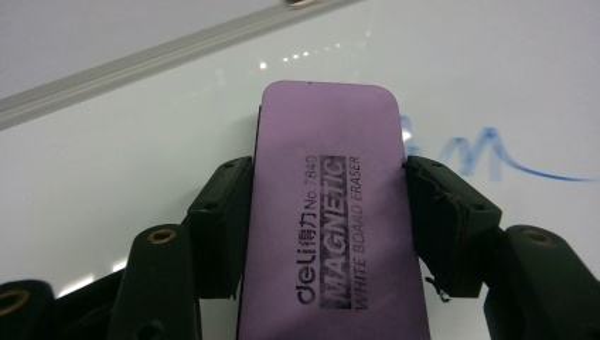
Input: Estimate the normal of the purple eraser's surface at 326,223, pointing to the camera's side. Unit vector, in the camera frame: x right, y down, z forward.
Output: x=0.05, y=-0.43, z=-0.90
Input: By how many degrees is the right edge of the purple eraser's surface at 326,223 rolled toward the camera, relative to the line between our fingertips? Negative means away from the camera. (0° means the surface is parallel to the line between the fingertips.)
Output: -3
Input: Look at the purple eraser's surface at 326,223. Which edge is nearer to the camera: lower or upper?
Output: the lower edge
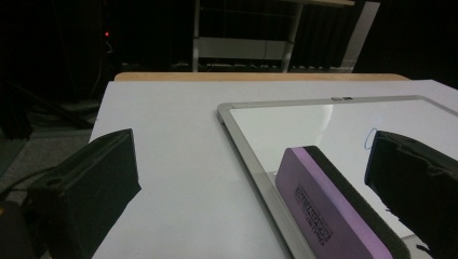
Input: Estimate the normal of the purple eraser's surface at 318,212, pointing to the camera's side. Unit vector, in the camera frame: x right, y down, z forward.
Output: x=-0.95, y=-0.01, z=-0.31
